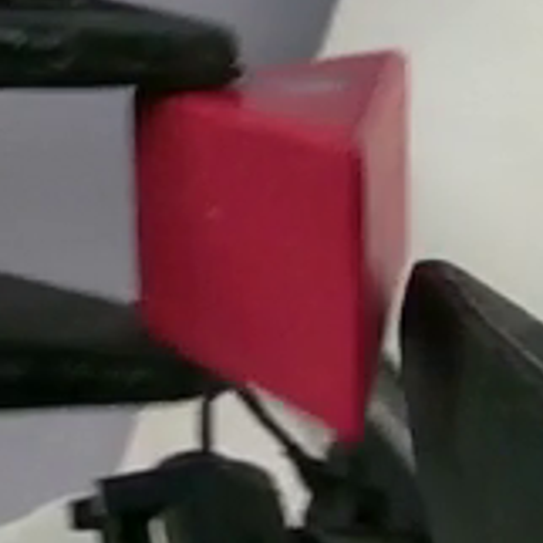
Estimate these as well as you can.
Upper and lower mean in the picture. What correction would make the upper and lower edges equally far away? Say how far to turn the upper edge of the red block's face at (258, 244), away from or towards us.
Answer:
turn it away from us by 11°
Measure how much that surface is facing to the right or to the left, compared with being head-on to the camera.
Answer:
left by 47°
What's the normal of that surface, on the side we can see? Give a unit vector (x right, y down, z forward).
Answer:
(-0.71, 0.14, -0.69)
